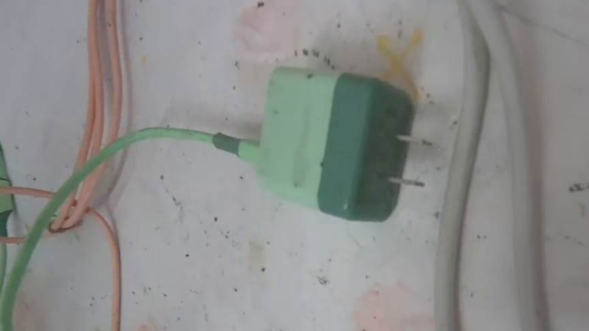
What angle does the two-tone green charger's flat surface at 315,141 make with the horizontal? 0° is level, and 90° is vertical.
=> 0 deg
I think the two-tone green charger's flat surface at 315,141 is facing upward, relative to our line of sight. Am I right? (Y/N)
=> Y
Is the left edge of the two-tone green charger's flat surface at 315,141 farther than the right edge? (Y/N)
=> Y
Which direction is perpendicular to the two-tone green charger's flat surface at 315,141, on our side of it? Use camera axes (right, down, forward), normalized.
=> (-0.70, -0.09, -0.71)
